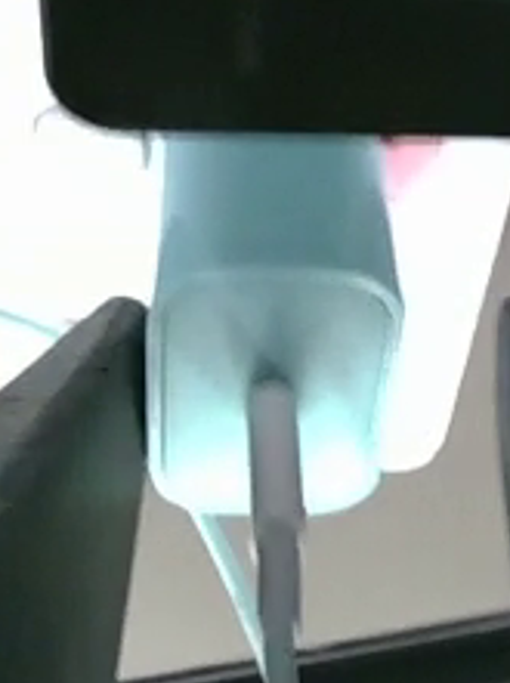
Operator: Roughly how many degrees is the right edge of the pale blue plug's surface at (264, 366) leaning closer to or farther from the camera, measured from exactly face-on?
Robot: 4° closer.
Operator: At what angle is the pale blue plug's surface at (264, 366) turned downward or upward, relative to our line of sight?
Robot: 37° down.
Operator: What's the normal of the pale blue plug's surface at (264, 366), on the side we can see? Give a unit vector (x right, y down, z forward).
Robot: (-0.06, 0.59, -0.81)
